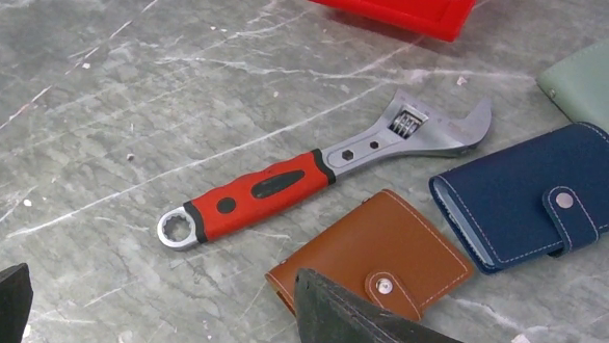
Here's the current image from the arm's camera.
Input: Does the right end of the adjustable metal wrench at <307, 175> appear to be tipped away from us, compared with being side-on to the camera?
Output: yes
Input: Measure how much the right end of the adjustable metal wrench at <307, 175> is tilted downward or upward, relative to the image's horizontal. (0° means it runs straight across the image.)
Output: up by 24 degrees
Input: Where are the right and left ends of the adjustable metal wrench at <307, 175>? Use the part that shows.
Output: <487, 93> and <160, 241>
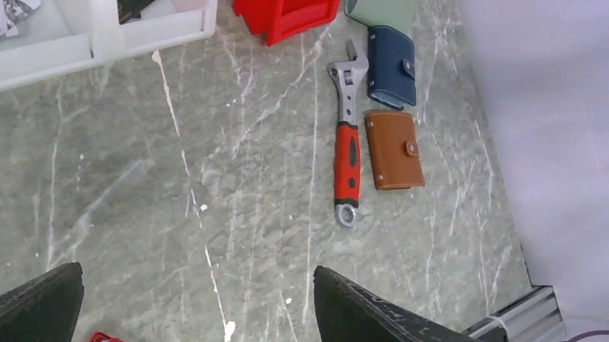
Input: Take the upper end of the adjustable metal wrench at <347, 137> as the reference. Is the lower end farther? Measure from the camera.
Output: no
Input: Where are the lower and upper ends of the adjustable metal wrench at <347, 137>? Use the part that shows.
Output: <346, 226> and <348, 39>
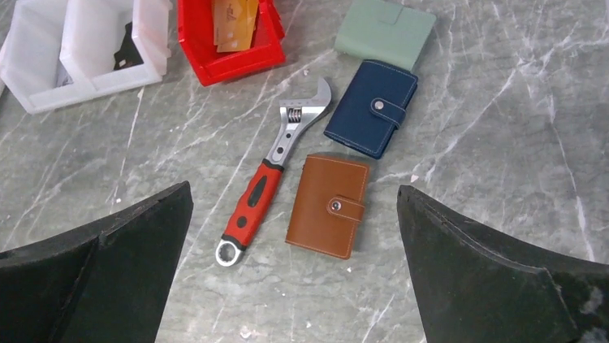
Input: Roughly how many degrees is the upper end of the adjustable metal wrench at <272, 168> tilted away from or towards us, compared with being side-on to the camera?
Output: away by 4 degrees
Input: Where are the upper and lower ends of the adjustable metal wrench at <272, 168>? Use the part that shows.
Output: <318, 76> and <223, 266>
